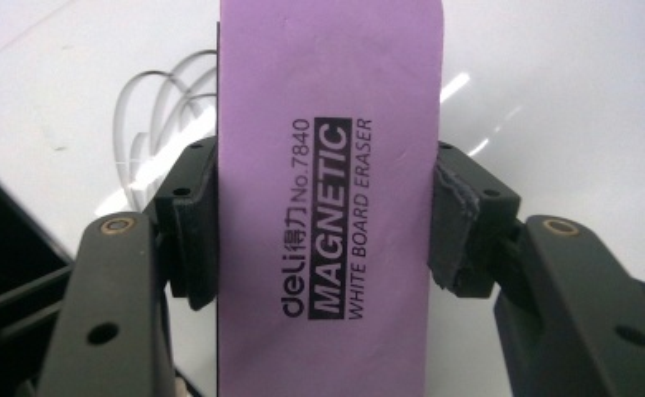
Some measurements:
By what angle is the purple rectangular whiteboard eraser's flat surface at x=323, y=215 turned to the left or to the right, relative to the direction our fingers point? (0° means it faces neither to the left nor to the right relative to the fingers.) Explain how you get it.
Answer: Normal (right, down, forward): [0.14, 0.13, -0.98]
Fingers: [-0.07, -0.30, 0.95]
Result: 3° right
